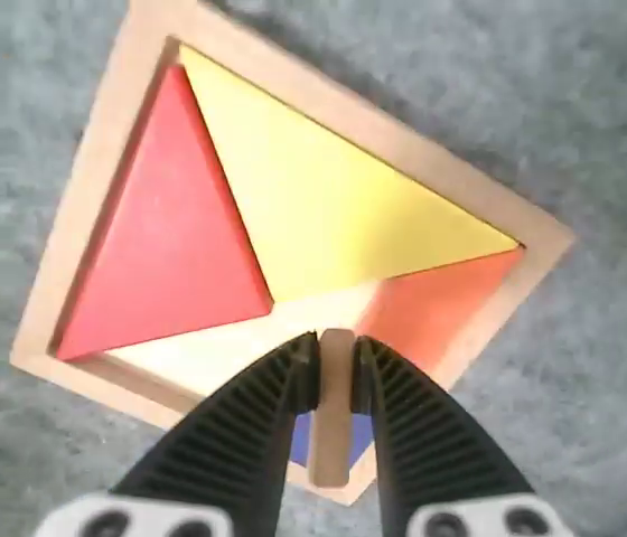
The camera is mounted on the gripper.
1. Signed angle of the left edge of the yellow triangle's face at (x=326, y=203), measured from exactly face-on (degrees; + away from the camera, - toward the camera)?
7
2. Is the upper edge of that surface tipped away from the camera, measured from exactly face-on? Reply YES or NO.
NO
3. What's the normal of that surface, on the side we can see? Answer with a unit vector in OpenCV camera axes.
[-0.14, 0.43, -0.89]
